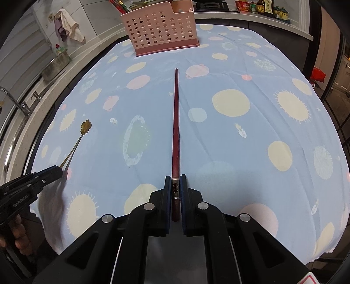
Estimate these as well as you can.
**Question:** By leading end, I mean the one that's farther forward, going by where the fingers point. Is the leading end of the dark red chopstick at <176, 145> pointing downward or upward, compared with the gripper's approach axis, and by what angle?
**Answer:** up by 44 degrees

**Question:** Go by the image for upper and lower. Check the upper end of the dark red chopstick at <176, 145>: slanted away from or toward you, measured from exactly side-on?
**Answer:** away

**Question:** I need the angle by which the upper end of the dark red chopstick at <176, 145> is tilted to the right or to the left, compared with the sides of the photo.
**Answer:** 0 degrees

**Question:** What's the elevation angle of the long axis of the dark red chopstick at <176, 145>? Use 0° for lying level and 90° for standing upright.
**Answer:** 2 degrees

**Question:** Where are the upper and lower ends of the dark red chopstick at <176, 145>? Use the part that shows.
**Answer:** <176, 68> and <175, 221>

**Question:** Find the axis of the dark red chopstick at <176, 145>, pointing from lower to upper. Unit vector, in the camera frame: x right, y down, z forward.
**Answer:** (0.01, -0.84, 0.55)

